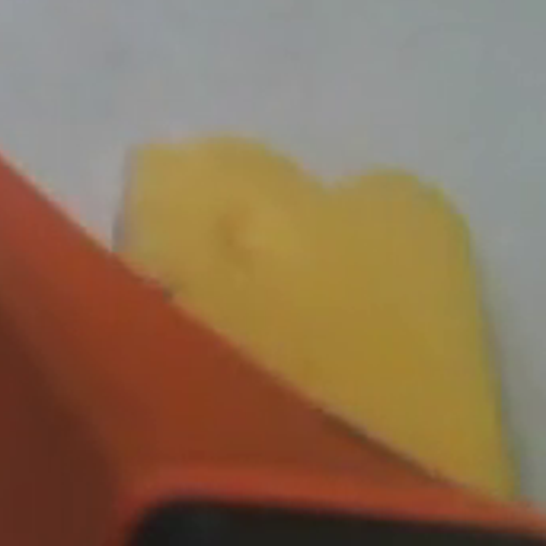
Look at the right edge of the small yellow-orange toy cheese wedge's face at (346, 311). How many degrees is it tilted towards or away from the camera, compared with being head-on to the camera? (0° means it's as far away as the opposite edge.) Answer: 24° away.
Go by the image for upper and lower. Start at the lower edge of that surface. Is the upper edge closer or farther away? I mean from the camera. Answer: Farther away.
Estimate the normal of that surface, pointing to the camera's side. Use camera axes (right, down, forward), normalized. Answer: x=0.36, y=-0.36, z=-0.86
